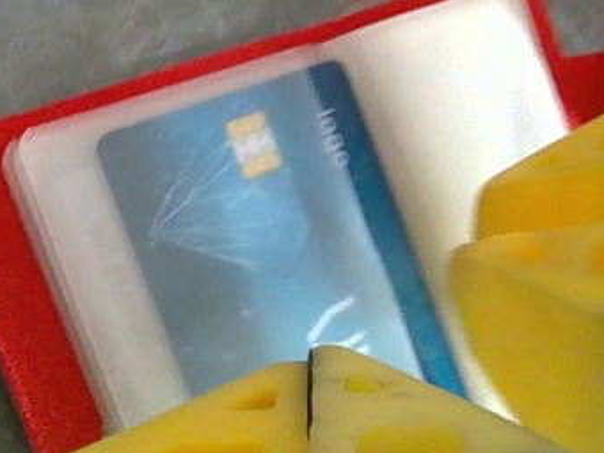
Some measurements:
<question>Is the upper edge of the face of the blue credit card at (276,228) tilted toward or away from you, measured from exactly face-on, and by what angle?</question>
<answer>Away from me by 6°</answer>
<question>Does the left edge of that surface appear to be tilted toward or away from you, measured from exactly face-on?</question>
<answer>Toward me</answer>
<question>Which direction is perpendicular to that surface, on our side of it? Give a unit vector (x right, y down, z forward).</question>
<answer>(0.47, -0.10, -0.88)</answer>
